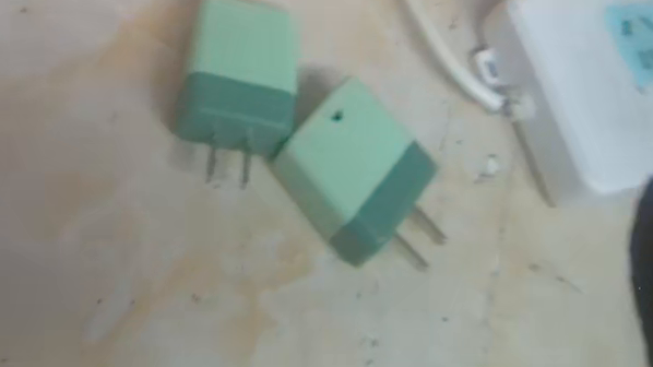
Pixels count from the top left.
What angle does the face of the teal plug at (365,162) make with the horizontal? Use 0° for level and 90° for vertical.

2°

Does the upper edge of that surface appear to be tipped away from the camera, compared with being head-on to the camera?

yes

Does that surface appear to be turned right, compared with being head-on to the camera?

yes

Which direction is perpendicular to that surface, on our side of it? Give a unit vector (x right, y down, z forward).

[0.29, -0.28, -0.91]

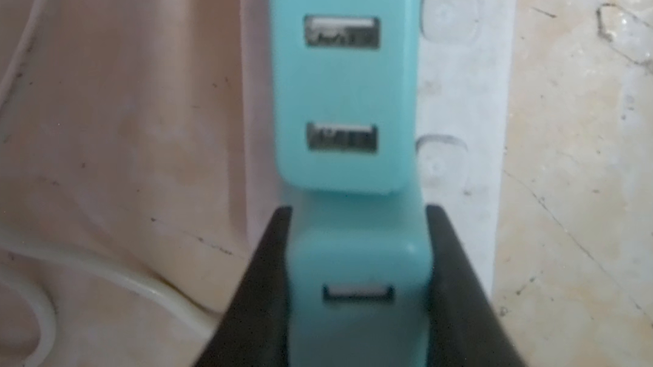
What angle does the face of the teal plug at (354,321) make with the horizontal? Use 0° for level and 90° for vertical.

7°

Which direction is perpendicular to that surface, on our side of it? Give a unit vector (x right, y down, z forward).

[-0.04, 0.53, -0.84]

